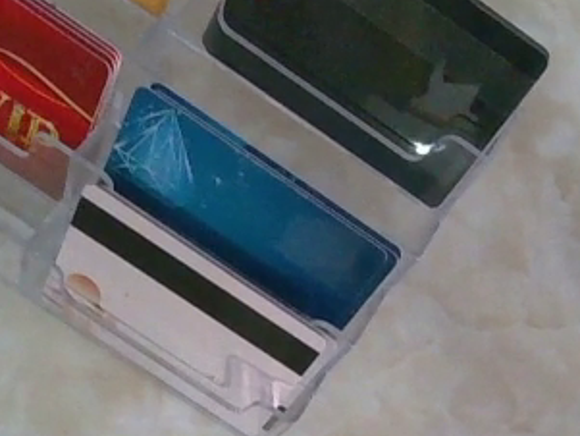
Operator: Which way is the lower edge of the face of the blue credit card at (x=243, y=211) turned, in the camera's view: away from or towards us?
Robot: away
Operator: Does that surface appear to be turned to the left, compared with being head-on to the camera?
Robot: yes
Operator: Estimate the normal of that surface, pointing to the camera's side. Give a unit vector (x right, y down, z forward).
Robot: (-0.31, 0.42, -0.85)
